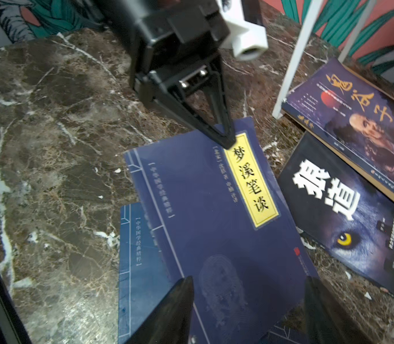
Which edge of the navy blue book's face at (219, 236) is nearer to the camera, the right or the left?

left

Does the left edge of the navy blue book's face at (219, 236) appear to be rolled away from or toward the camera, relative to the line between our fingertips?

toward

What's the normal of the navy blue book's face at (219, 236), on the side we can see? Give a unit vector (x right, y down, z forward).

(0.21, -0.32, -0.93)

